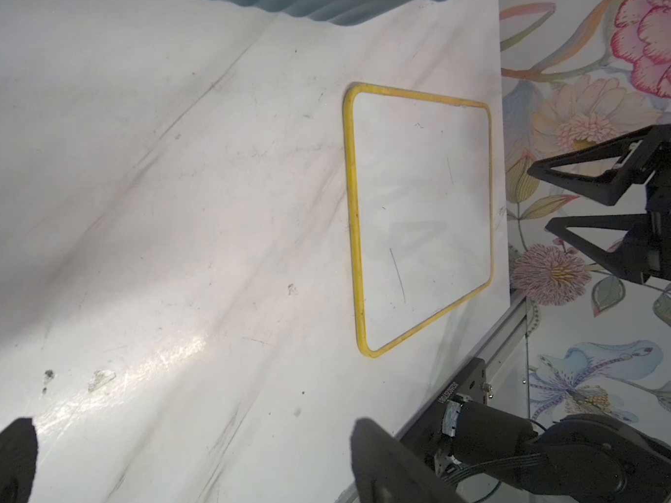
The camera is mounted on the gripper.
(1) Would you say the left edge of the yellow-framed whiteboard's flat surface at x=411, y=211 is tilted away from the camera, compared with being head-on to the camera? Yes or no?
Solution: No
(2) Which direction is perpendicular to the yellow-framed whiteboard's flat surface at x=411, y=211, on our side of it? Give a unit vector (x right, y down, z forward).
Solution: x=0.83, y=0.04, z=-0.56
